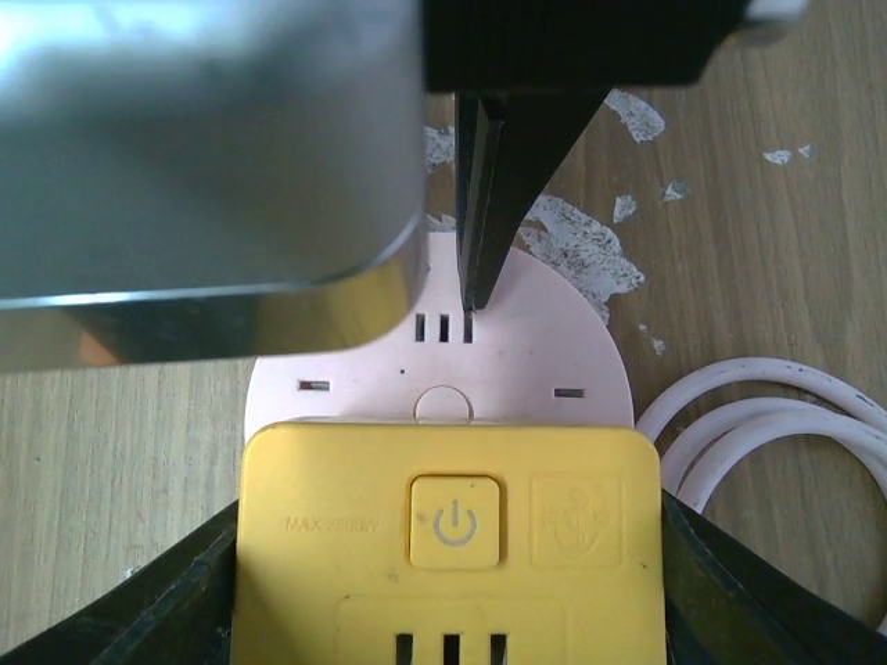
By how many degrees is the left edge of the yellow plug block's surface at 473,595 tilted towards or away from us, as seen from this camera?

5° towards us

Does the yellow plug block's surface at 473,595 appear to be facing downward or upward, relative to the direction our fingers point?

Upward

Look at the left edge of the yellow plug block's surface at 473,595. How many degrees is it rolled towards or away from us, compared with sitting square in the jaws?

3° towards us

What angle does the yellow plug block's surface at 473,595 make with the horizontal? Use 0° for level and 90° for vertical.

3°

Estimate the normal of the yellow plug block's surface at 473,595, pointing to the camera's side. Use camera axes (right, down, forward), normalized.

x=0.04, y=-0.14, z=-0.99

